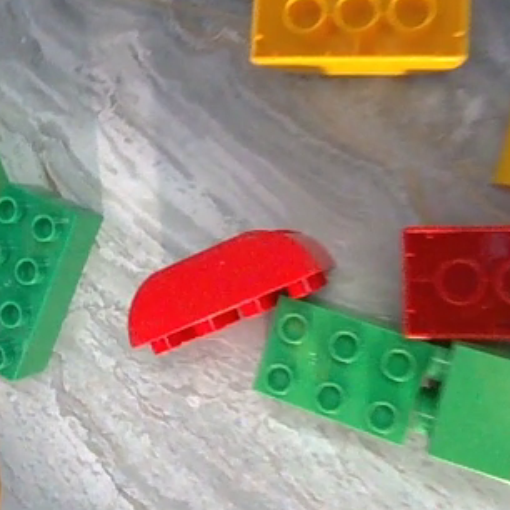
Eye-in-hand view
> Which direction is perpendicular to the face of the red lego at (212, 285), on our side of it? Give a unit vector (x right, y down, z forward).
x=-0.27, y=0.04, z=-0.96
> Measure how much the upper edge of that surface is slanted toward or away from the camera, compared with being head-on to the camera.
5 degrees toward.
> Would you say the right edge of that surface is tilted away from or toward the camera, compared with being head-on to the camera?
Toward.
